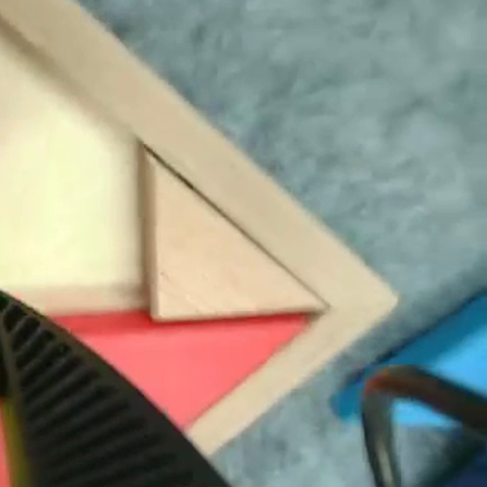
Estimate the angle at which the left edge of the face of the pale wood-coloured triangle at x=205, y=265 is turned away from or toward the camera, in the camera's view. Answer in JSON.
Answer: {"direction": "toward", "degrees": 16}
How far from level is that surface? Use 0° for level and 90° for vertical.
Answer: 3 degrees
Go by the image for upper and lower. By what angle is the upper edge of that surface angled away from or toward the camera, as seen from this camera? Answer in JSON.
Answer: {"direction": "toward", "degrees": 28}
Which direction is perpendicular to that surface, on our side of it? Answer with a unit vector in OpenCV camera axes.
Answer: x=0.29, y=0.42, z=-0.86
